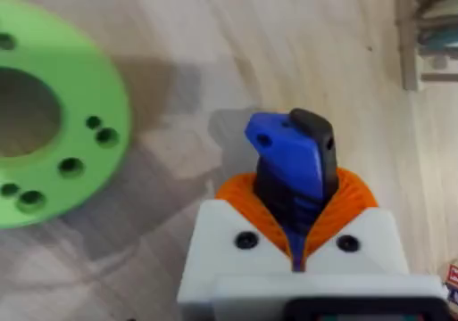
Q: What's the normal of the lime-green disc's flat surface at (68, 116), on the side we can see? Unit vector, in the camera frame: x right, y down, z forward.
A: (0.52, 0.20, -0.83)
